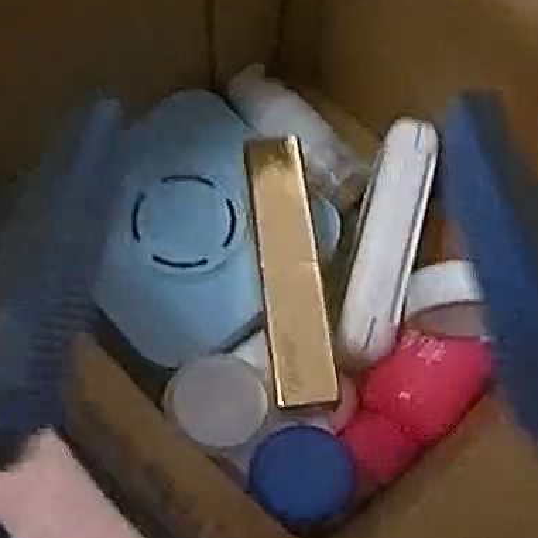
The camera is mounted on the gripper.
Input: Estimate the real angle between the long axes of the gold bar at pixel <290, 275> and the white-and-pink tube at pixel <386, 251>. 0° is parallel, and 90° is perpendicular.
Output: 22 degrees
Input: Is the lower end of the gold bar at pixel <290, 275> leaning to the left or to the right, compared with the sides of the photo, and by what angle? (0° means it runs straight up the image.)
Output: 8 degrees to the right
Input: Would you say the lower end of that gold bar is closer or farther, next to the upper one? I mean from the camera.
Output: closer
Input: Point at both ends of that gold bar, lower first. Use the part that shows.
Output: <310, 416> and <271, 132>
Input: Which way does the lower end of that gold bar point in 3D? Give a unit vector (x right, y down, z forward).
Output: (0.11, 0.93, -0.35)
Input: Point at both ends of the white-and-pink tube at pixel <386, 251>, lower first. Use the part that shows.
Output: <353, 381> and <415, 118>
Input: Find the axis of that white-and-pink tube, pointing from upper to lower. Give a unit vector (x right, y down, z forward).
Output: (-0.27, 0.91, -0.30)
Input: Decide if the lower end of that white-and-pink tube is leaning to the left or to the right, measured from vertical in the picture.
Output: to the left
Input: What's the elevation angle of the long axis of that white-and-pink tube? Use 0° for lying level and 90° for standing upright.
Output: 2 degrees
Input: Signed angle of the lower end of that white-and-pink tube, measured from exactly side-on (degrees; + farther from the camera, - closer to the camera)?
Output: -21
